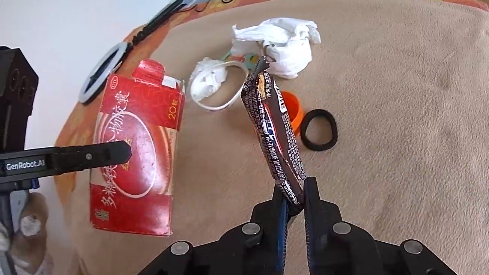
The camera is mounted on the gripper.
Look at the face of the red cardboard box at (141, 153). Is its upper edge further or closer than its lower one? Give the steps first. Normal (right, down, forward): x=0.39, y=-0.21, z=-0.90
Result: Further
